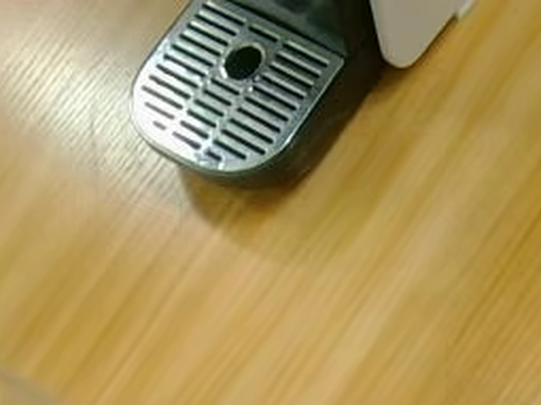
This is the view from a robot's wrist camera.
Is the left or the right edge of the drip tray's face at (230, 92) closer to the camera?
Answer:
right
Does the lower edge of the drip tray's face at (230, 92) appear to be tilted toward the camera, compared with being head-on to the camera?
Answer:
yes
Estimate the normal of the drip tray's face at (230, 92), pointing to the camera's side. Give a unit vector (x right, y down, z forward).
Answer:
x=-0.32, y=-0.56, z=-0.76
